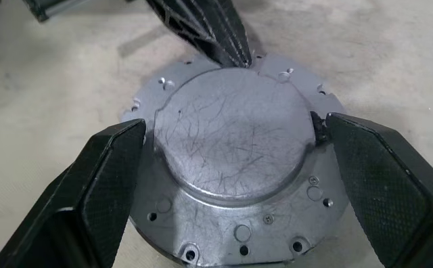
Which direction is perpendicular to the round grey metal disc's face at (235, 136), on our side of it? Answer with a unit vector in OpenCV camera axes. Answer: (-0.04, -0.44, -0.90)
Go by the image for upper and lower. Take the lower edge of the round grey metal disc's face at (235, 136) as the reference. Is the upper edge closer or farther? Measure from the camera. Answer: Farther
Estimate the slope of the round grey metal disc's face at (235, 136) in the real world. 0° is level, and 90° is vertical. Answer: 2 degrees
